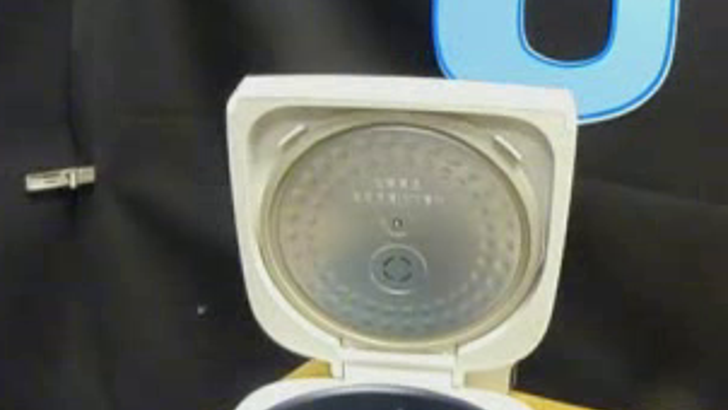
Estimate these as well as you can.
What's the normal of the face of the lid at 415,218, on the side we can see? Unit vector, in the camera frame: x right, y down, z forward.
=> (-0.19, 0.43, -0.89)
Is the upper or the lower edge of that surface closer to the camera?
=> Upper
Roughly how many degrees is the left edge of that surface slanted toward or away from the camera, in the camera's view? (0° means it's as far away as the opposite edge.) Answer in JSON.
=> {"direction": "away", "degrees": 8}
